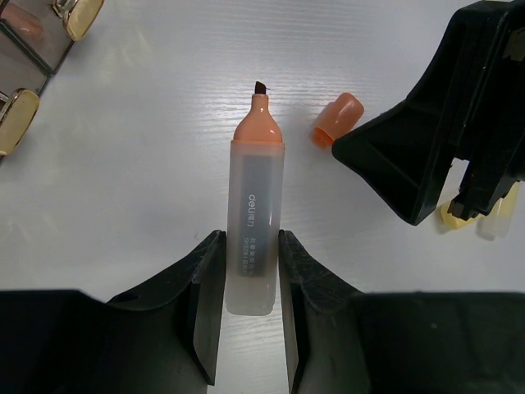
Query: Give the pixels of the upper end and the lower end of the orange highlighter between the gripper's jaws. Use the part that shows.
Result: (263, 82) and (246, 315)
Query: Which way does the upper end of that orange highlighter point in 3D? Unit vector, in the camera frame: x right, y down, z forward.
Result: [0.07, -0.99, -0.09]
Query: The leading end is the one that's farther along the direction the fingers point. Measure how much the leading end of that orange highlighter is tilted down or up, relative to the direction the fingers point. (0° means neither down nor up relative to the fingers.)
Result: up by 45 degrees
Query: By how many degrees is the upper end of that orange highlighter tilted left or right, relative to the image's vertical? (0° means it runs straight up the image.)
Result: right by 4 degrees
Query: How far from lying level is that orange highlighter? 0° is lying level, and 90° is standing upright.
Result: 8 degrees
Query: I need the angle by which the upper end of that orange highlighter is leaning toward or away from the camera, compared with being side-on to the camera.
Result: toward by 6 degrees
